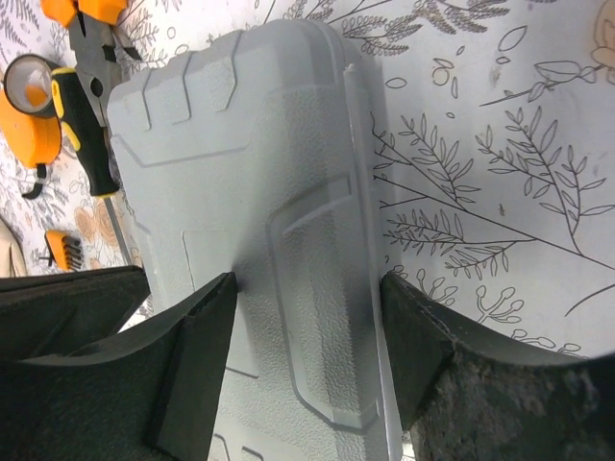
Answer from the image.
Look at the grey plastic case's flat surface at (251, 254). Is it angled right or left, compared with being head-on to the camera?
Left
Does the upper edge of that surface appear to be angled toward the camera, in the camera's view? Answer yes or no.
Yes
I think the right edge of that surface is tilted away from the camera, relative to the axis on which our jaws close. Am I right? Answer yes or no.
No
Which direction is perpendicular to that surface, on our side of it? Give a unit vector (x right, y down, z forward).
(-0.55, 0.25, -0.79)
